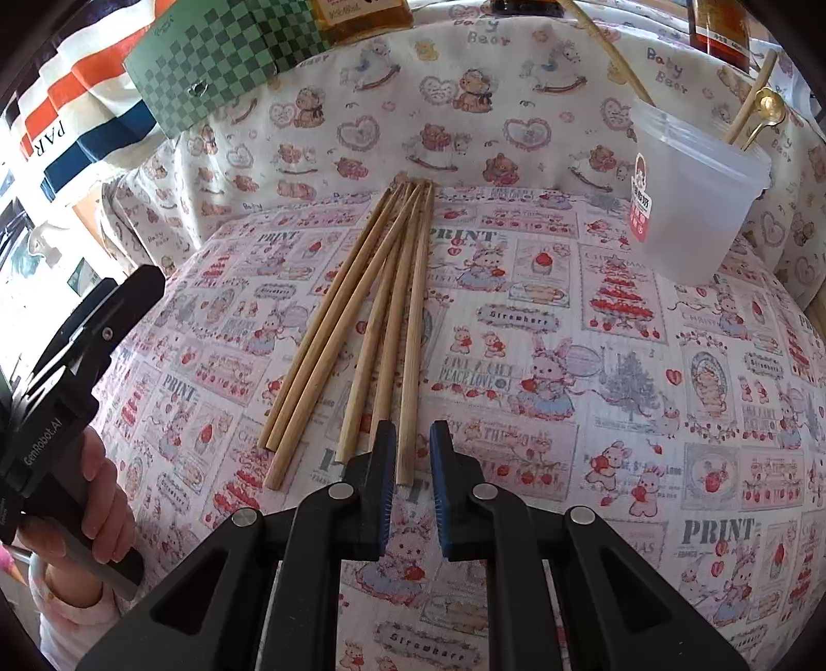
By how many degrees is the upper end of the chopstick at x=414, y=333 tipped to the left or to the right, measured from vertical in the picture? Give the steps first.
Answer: Ends: upper x=427, y=182; lower x=401, y=485
Result: right by 5°
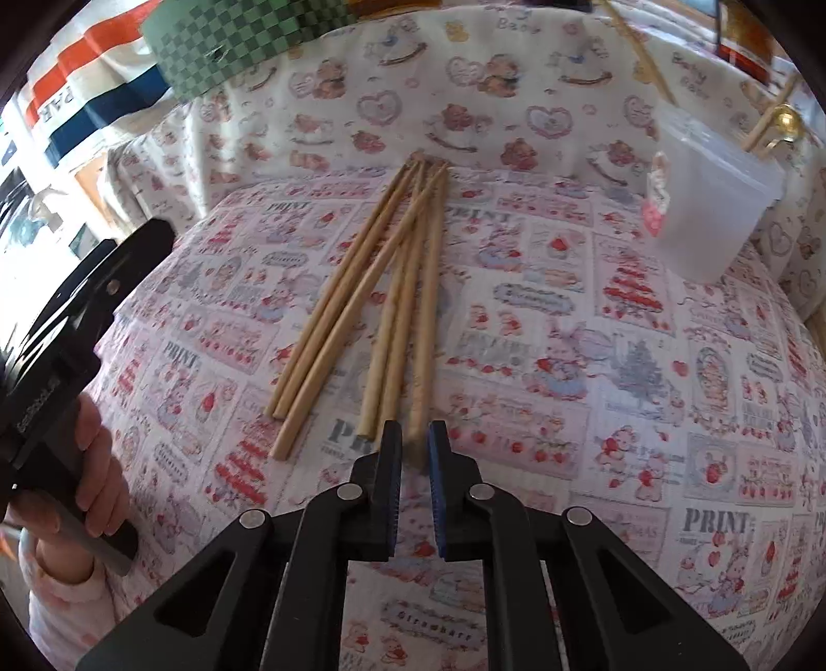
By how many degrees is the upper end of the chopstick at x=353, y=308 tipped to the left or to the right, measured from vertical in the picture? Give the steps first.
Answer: Ends: upper x=444, y=164; lower x=275, y=459
Result: right by 30°
